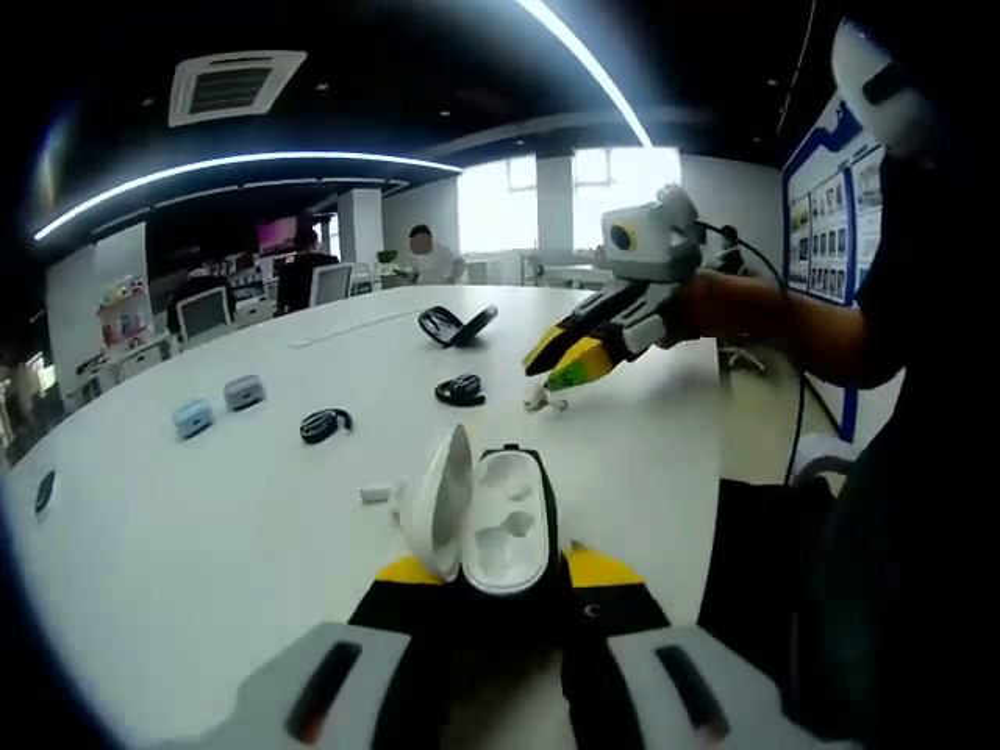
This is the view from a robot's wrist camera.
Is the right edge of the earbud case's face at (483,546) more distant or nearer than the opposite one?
Nearer

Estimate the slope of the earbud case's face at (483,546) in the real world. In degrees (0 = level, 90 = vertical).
5°

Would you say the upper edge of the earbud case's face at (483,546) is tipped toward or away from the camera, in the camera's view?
Away

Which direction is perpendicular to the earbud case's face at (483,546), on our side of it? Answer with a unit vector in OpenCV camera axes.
[-0.11, -0.90, -0.42]

